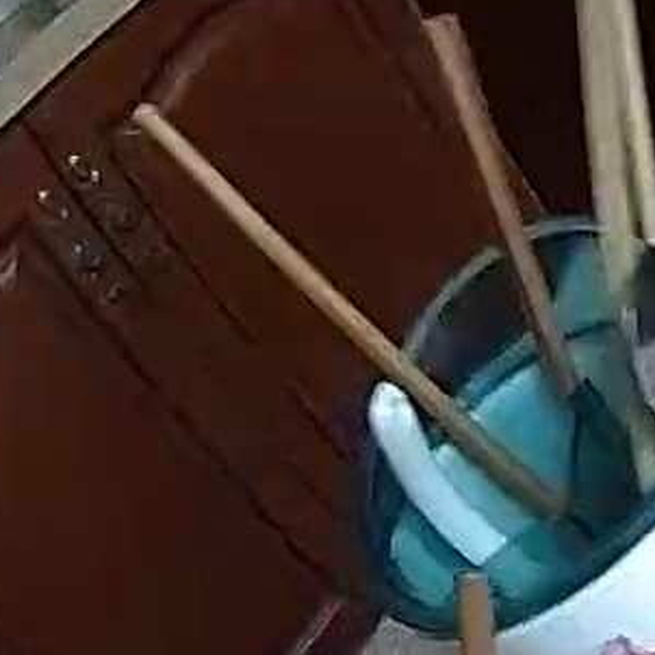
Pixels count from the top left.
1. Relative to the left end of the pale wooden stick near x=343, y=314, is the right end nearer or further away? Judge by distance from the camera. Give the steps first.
Ends: right x=559, y=516; left x=139, y=104
Axis, left to right (right, down, forward): x=0.73, y=0.66, z=0.17
Result: Further away
